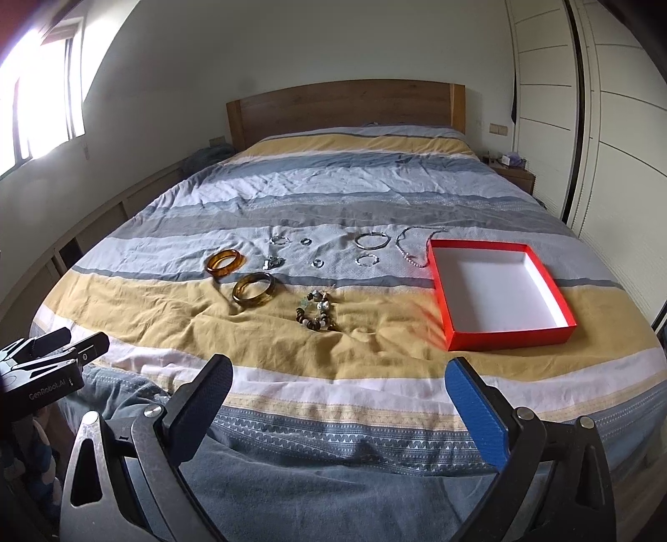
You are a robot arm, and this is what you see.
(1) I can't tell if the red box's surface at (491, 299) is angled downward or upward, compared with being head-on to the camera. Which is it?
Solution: Upward.
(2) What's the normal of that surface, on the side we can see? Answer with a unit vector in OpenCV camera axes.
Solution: x=-0.11, y=-0.79, z=-0.61
